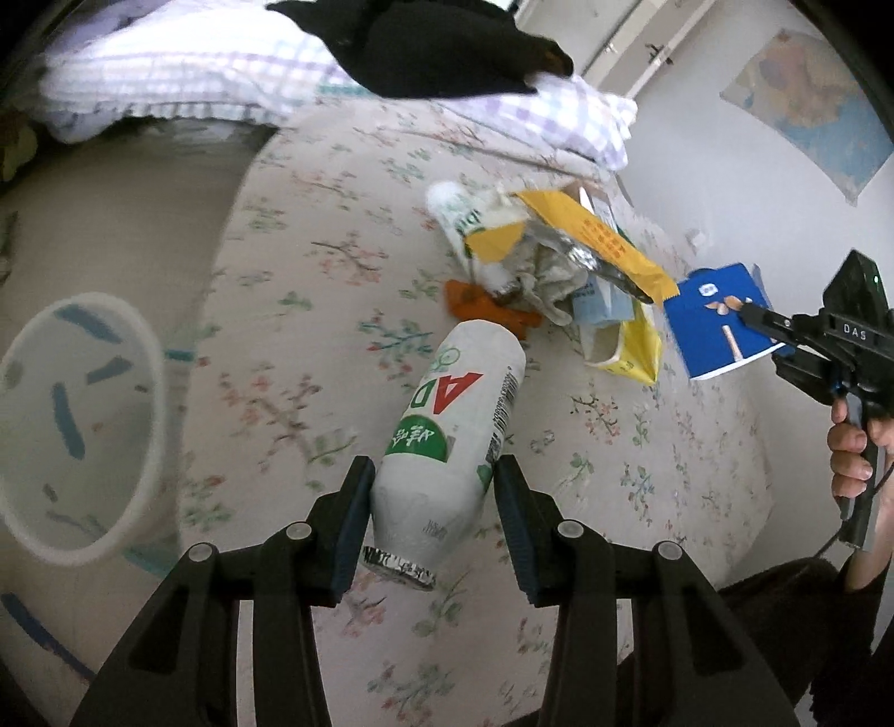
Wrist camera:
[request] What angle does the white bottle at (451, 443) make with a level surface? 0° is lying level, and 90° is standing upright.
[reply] 4°.
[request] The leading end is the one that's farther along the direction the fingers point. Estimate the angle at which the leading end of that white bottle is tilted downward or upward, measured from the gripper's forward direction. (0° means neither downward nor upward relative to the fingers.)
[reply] Upward by 36°.
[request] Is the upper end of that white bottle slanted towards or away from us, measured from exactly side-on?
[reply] Away from us.
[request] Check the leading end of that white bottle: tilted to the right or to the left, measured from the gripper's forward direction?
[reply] To the right.
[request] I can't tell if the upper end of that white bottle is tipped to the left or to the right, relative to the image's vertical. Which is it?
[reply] To the right.
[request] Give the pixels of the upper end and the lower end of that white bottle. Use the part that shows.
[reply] (498, 324) and (401, 560)
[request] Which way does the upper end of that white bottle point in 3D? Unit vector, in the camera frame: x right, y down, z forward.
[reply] x=0.34, y=-0.70, z=0.63
